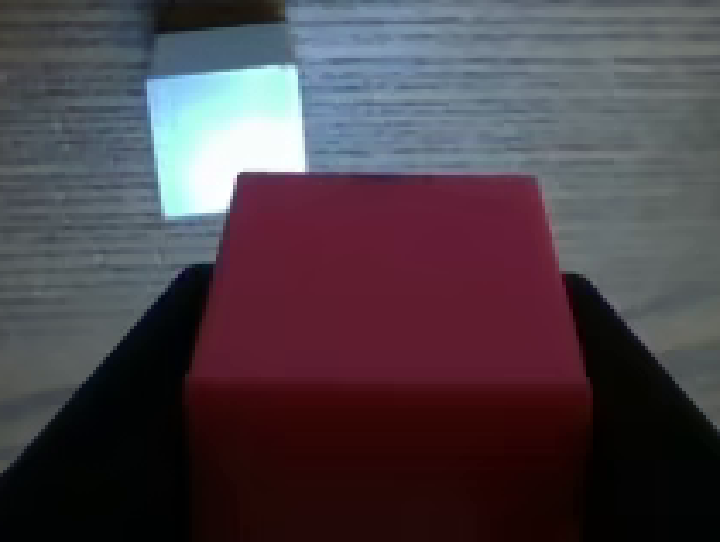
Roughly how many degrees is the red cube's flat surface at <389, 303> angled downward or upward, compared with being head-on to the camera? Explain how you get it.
Normal (right, down, forward): x=0.03, y=-0.80, z=-0.60
Result: up by 51 deg
